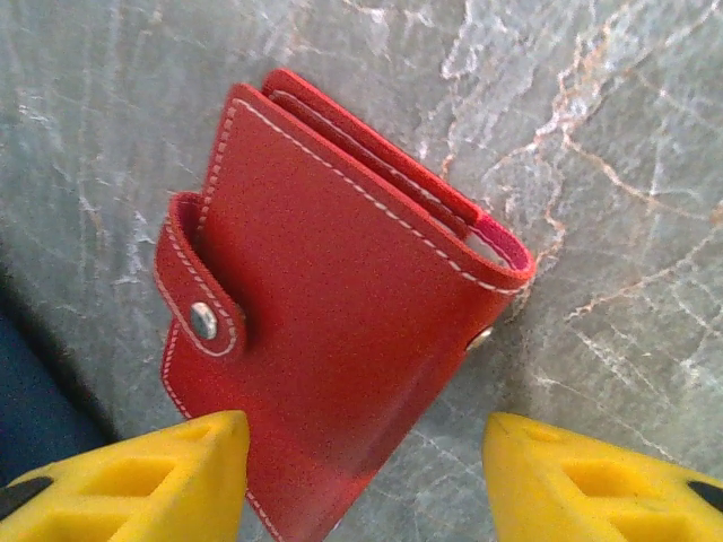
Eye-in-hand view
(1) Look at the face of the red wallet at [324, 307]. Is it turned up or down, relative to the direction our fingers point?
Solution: Up
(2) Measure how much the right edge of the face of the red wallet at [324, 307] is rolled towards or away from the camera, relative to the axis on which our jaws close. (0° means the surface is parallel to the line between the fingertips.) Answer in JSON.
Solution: {"direction": "towards", "degrees": 33}
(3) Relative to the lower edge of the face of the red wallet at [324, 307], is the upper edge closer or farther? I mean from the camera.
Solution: Closer
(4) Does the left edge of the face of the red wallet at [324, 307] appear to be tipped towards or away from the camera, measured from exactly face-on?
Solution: Away
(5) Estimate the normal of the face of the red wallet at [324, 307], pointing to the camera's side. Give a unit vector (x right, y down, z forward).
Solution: x=-0.56, y=0.24, z=-0.79
